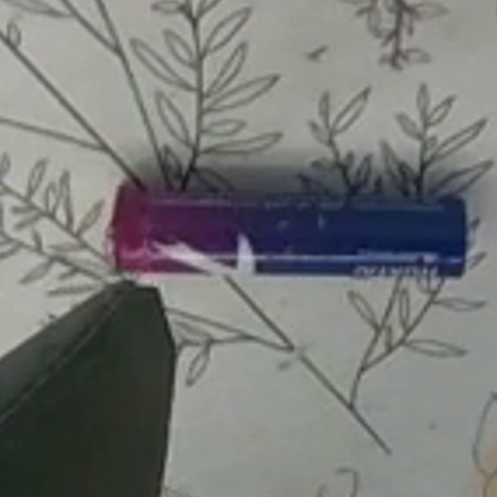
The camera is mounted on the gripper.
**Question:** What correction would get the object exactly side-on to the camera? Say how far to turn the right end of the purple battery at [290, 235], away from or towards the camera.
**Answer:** 0°.

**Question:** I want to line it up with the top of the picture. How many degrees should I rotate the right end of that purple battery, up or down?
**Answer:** Turn it up by 1°.

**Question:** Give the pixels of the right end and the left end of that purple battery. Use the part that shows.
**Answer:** [467, 237] and [110, 232]

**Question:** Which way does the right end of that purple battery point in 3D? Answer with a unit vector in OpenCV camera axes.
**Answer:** (1.00, 0.02, -0.02)

